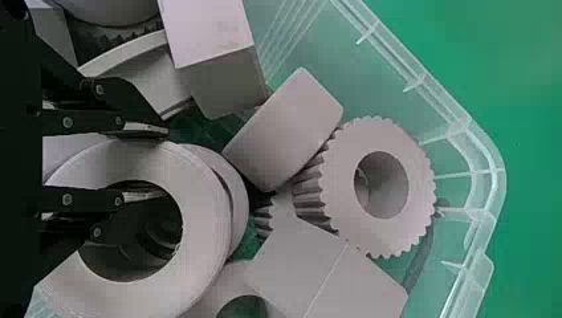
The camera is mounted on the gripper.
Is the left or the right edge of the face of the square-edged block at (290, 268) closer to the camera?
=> right
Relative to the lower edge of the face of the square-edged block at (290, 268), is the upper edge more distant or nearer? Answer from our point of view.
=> more distant
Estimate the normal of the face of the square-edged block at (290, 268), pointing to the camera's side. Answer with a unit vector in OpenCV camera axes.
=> x=-0.49, y=-0.67, z=-0.56
